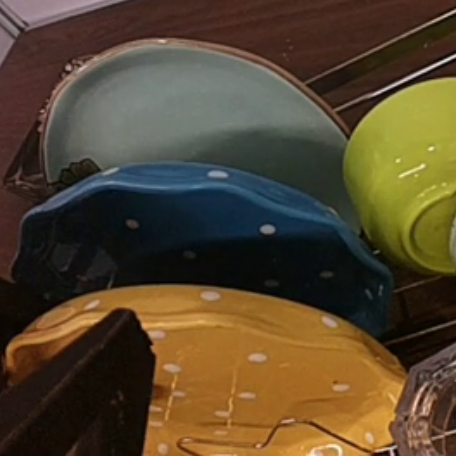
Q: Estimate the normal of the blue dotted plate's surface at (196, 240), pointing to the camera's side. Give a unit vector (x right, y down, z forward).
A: x=-0.07, y=0.80, z=-0.60
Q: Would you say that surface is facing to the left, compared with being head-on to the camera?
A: Yes.
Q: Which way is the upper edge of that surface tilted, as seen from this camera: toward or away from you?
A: Toward.
